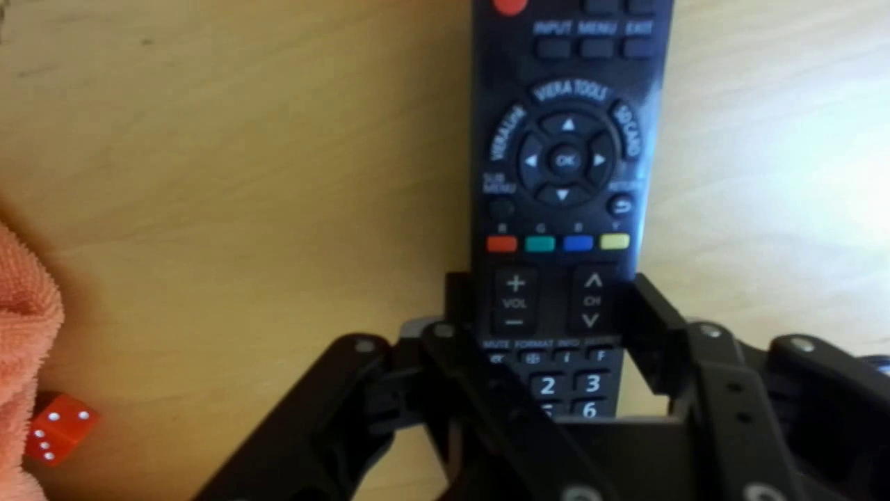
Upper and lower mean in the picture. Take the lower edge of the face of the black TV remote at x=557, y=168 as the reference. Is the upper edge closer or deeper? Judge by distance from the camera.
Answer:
closer
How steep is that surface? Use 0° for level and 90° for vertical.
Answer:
1°
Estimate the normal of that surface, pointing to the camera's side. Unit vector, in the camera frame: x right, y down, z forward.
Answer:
(0.05, 0.36, -0.93)
